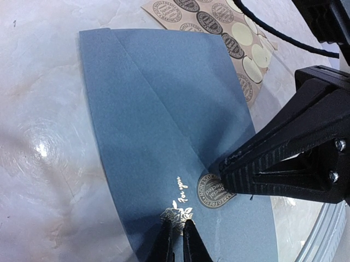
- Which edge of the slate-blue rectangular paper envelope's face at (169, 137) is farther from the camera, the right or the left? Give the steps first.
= Normal (right, down, forward): x=0.45, y=-0.19, z=-0.87
Result: the right edge
